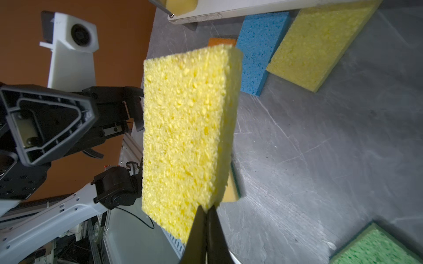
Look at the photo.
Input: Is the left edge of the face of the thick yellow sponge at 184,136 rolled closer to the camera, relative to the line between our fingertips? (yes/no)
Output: no
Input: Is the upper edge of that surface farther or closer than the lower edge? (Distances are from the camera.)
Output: closer
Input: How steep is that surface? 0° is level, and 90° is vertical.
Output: 11°
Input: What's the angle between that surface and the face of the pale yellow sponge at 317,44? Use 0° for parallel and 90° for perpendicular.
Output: 12°
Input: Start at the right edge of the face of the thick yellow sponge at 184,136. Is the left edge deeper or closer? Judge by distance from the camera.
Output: deeper
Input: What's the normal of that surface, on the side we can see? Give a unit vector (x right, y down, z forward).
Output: x=-0.55, y=0.12, z=-0.83
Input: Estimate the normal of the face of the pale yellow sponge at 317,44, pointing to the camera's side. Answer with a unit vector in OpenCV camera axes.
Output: x=-0.64, y=-0.05, z=-0.77
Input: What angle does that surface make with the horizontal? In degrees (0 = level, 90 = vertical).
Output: 1°
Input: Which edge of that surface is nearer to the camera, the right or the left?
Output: the right edge
